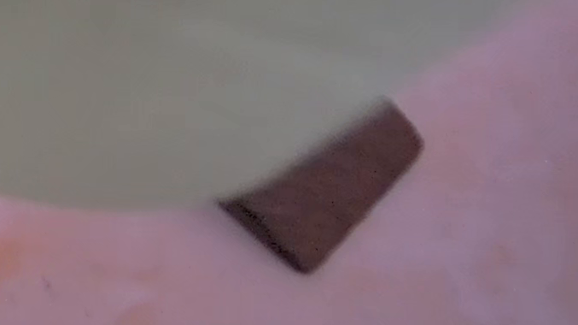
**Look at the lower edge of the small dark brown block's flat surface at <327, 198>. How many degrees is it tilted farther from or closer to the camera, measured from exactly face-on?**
6° farther

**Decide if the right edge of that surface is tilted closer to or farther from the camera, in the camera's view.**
farther

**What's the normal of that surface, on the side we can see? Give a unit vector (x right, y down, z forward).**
[0.61, 0.03, -0.80]

